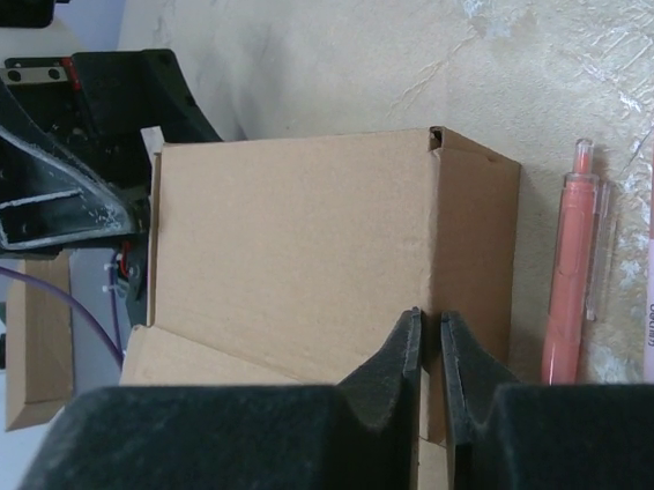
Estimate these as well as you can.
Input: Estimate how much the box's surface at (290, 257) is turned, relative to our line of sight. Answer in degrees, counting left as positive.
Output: 52
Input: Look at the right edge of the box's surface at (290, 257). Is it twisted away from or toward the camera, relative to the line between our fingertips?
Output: Toward the camera.
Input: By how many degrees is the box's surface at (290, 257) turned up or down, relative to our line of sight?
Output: 2° down.
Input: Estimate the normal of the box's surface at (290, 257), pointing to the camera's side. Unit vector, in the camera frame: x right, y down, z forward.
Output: (-0.75, 0.00, -0.66)
